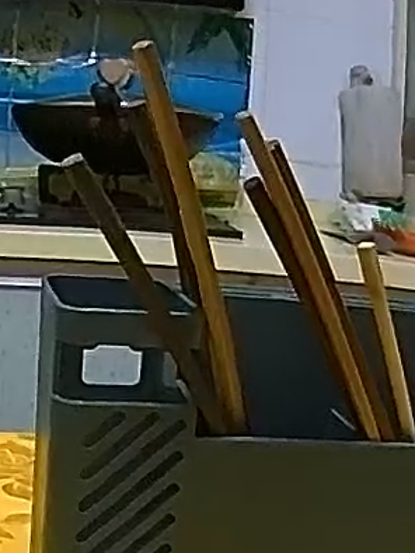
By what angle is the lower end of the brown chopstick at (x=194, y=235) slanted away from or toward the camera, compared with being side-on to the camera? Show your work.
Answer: Ends: lower (x=239, y=433); upper (x=139, y=41)
Axis, upper to lower (right, down, forward): x=0.19, y=0.86, z=0.47
Result: 27° away.
